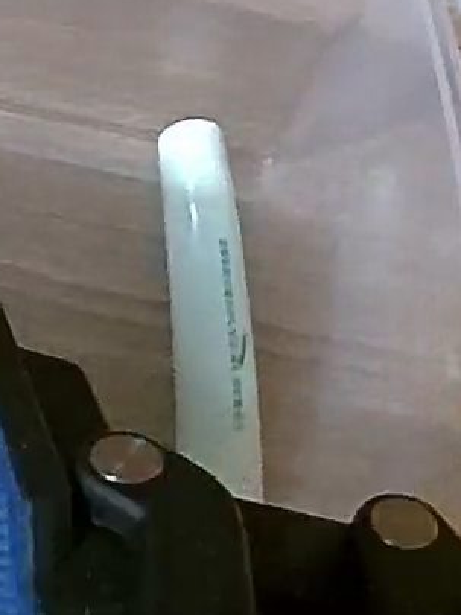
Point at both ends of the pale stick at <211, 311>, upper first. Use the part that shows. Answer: <188, 119> and <223, 503>
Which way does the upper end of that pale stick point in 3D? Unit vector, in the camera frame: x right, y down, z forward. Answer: [-0.12, -0.89, 0.44]
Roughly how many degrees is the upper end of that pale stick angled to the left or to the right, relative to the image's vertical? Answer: To the left by 5 degrees.
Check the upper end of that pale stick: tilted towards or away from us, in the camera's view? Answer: Away from us.
